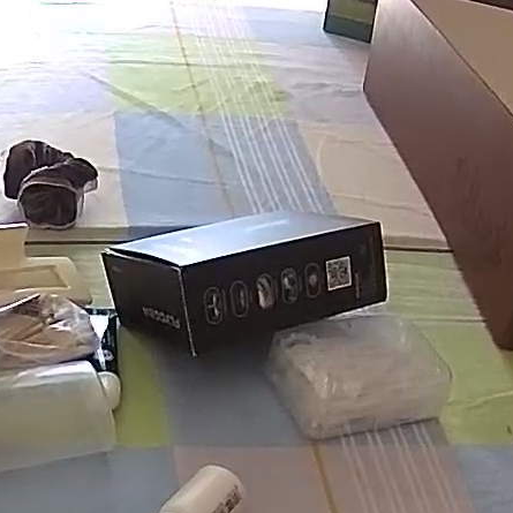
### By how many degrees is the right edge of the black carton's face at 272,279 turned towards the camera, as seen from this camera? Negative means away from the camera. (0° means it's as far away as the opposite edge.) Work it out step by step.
Normal (right, down, forward): (0.57, 0.06, -0.82)
Result: -36

